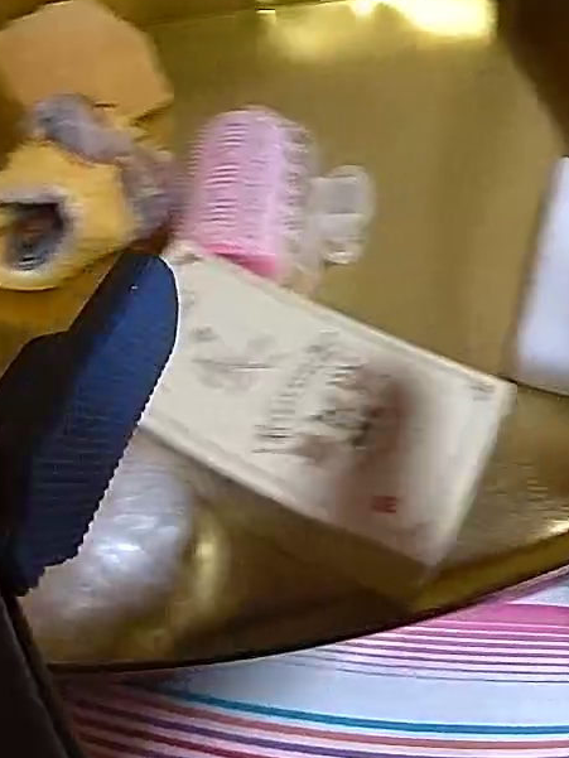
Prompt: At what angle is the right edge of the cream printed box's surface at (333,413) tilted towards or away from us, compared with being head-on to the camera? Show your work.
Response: Normal (right, down, forward): (-0.05, -0.43, -0.90)
Result: 0 deg.

